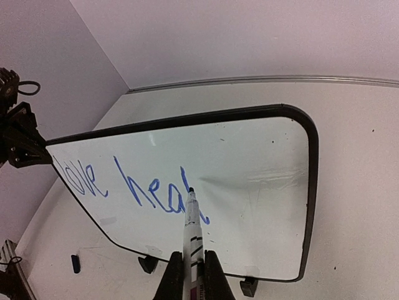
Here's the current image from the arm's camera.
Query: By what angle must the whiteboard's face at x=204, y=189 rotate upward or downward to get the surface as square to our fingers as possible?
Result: turn it 11 degrees up
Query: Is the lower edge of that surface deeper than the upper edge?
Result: yes
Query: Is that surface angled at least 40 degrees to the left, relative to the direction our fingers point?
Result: no
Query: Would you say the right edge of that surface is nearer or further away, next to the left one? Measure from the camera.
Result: nearer
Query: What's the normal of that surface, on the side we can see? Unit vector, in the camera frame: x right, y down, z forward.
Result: [-0.35, 0.57, -0.74]
